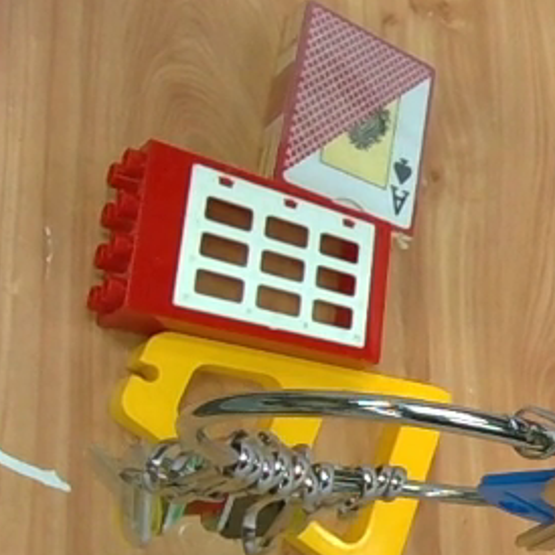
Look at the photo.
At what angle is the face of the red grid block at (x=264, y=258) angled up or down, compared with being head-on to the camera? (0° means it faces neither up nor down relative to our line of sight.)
Up by 16 degrees
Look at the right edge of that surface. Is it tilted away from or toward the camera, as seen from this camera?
Away
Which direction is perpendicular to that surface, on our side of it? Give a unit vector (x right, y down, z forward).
[0.41, -0.23, -0.88]
